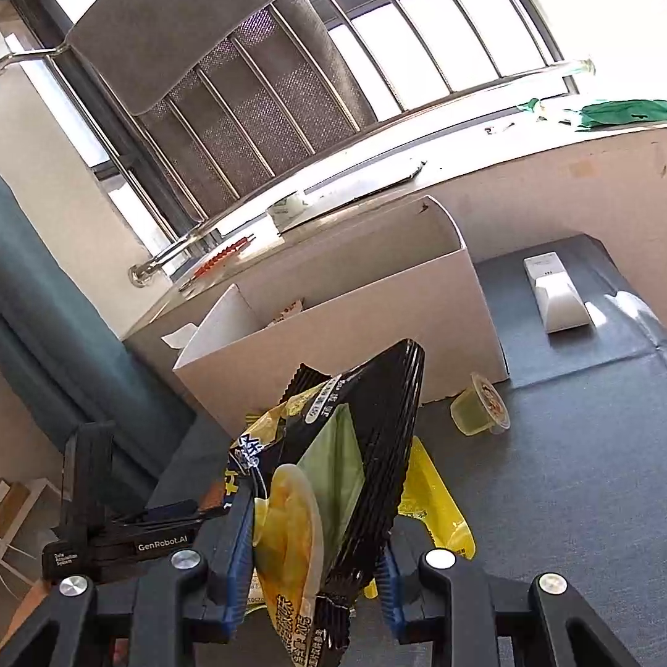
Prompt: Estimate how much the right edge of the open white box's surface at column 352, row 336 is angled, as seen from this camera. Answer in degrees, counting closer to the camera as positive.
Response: 8

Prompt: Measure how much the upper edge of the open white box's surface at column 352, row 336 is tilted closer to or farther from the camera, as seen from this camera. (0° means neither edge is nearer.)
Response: 35 deg closer

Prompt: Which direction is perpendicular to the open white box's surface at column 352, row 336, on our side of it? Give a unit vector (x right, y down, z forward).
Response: x=-0.15, y=0.56, z=-0.81

